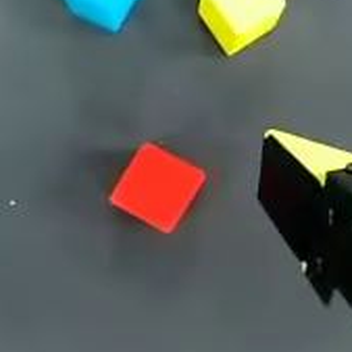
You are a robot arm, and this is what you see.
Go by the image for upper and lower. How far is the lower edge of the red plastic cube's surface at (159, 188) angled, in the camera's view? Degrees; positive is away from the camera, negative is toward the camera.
-1
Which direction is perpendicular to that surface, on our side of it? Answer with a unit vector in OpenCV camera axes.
(0.01, -0.05, -1.00)
